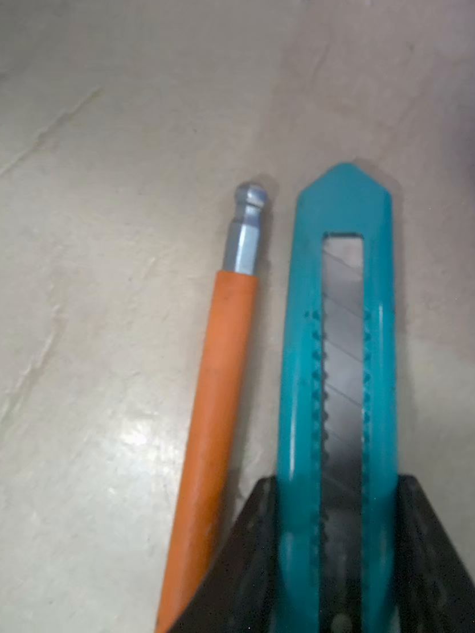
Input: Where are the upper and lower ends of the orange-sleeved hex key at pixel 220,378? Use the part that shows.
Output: 254,183 and 176,632
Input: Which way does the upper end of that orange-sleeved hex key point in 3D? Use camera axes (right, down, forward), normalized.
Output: x=0.17, y=-0.98, z=-0.04
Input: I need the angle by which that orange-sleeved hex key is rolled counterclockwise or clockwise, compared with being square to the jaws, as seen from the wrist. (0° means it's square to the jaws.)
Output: Clockwise by 11 degrees.
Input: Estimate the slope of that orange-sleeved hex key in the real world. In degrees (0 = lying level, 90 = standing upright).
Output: 0 degrees.
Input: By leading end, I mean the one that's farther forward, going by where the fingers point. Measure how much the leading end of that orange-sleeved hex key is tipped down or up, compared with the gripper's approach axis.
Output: Up by 59 degrees.
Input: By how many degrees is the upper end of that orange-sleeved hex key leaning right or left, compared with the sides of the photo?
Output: Right by 10 degrees.
